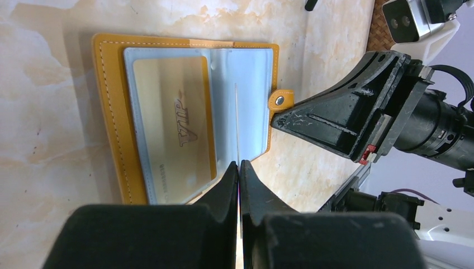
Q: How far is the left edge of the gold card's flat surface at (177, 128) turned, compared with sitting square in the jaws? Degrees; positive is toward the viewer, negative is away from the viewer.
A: 53
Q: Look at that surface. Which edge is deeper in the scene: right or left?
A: The right edge.
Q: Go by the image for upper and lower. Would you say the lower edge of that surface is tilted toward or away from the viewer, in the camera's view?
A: Away from the viewer.
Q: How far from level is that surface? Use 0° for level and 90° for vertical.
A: 1 degree.
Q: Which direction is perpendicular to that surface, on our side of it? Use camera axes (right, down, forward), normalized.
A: x=0.79, y=0.18, z=-0.59
